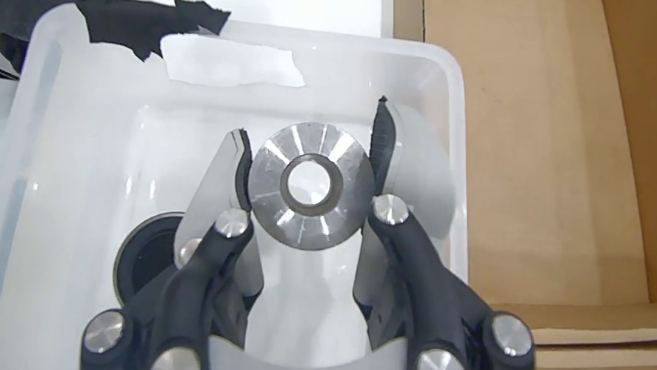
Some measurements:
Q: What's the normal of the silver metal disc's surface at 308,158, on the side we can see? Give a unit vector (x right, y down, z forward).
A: x=0.03, y=-0.04, z=-1.00
